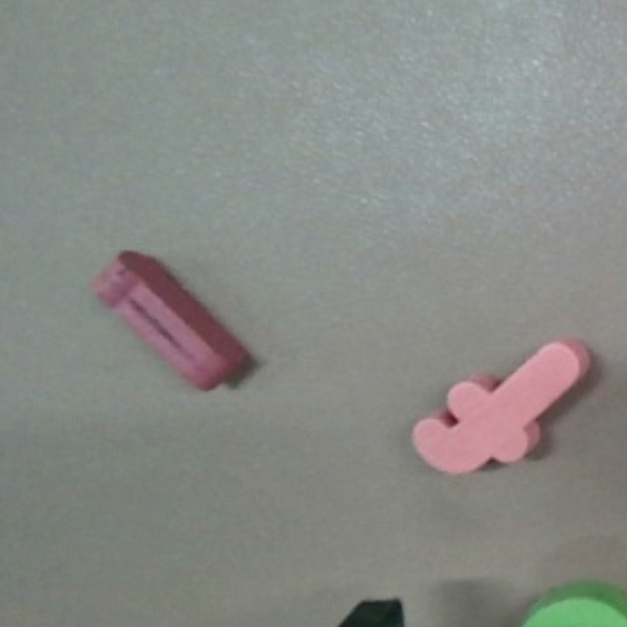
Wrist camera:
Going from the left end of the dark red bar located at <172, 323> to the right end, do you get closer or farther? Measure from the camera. Closer.
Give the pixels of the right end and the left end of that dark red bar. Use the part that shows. <231, 380> and <109, 261>
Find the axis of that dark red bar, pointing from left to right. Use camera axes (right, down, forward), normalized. [0.66, 0.71, -0.26]
